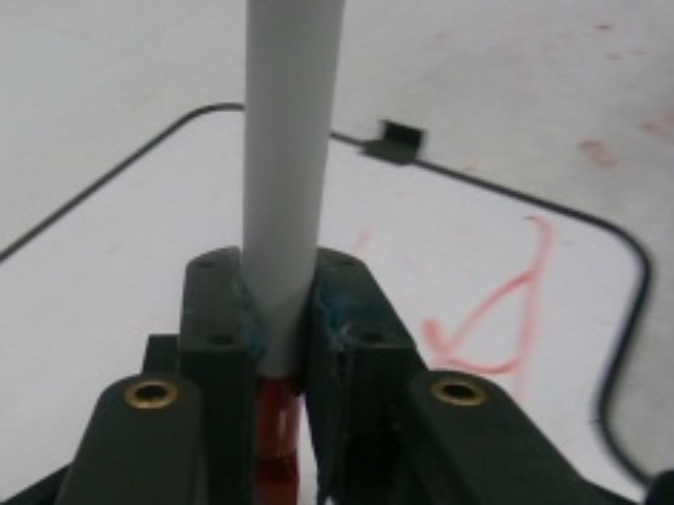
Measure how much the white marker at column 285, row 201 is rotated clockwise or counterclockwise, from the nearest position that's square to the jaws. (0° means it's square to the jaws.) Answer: CW by 1°
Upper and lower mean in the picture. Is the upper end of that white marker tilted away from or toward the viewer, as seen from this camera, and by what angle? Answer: Toward by 15°
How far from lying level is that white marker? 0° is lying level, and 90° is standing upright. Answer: 68°
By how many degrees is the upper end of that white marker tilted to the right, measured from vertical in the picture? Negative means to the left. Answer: 3
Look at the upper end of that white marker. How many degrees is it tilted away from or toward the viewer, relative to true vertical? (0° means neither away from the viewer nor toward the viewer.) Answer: Away by 22°
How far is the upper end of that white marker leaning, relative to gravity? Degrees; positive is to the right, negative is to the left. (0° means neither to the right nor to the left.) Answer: 2
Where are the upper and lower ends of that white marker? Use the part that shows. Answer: column 297, row 0 and column 274, row 378
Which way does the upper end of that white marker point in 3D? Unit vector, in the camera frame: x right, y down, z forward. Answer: x=0.09, y=-0.95, z=-0.31
